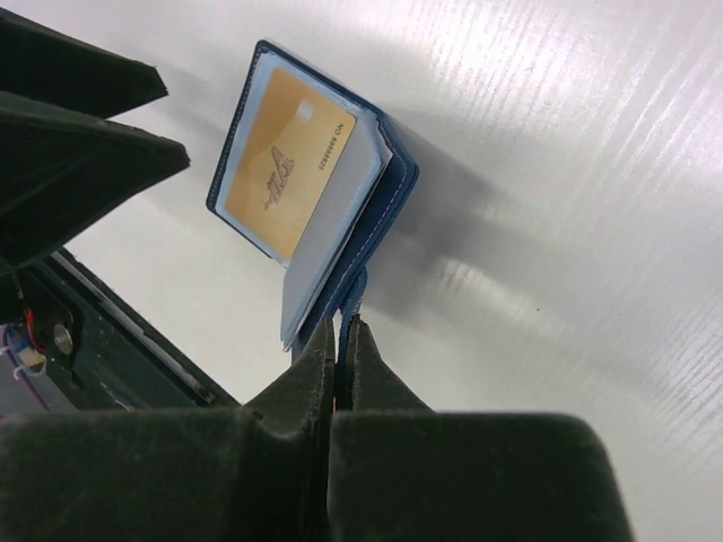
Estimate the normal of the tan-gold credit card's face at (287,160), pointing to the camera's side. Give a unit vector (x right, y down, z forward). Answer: [-0.54, 0.19, -0.82]
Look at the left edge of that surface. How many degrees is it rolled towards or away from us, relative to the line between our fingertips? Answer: 32° away
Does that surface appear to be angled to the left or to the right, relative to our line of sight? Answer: left
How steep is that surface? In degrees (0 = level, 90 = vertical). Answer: 2°
